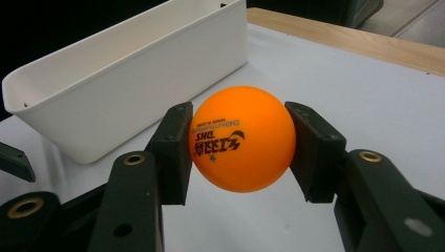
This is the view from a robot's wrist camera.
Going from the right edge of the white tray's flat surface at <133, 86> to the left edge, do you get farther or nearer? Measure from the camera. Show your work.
Normal (right, down, forward): [0.64, 0.51, -0.57]
Result: Nearer
